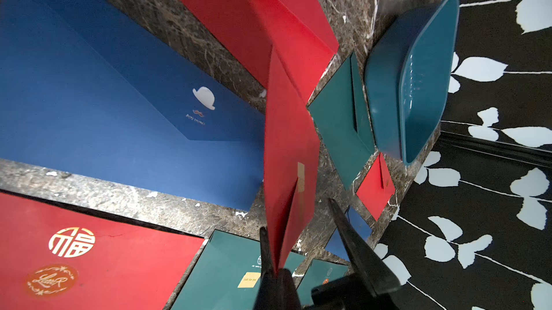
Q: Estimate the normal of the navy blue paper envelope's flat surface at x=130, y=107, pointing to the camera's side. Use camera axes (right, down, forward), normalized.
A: [0.60, 0.31, -0.73]
